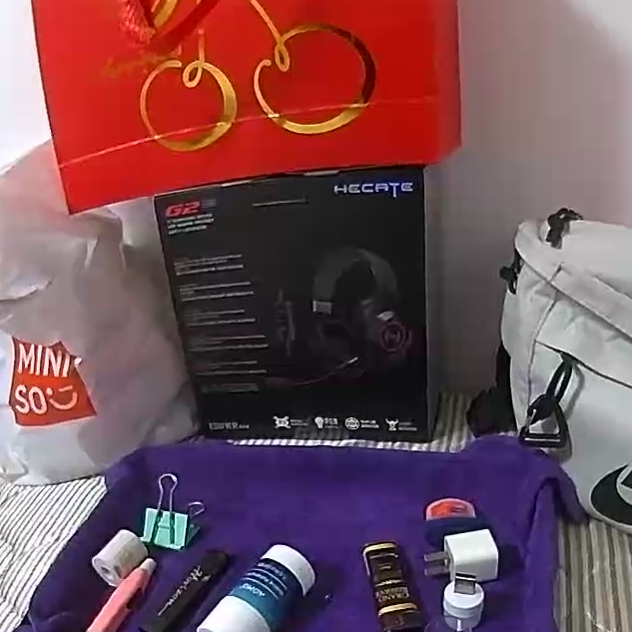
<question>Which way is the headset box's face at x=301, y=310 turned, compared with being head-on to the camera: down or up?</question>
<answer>Down.</answer>
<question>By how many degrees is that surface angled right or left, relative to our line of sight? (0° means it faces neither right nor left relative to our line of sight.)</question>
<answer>17 deg left.</answer>
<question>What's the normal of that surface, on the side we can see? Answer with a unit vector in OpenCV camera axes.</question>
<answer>[-0.26, 0.37, -0.89]</answer>
